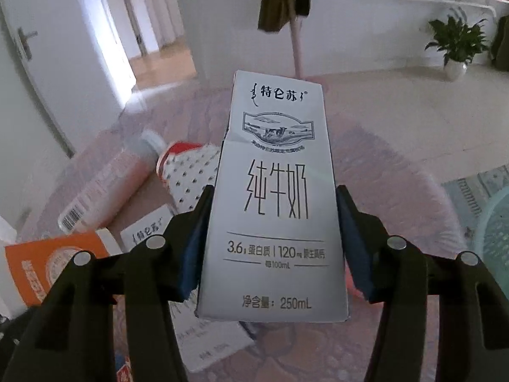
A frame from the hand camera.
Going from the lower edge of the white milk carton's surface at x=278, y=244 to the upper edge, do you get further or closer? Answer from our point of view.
further
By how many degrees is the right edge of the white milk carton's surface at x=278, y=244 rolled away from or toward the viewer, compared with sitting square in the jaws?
away by 8 degrees
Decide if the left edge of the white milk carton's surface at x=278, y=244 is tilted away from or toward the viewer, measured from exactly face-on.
toward
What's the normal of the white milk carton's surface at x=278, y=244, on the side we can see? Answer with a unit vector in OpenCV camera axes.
x=0.07, y=-0.51, z=-0.86
